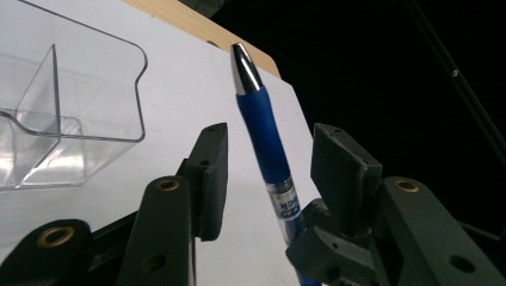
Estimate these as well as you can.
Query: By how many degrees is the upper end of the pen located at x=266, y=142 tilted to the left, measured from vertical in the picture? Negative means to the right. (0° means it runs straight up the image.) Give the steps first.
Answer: Ends: upper x=236, y=43; lower x=297, y=242
Result: 17
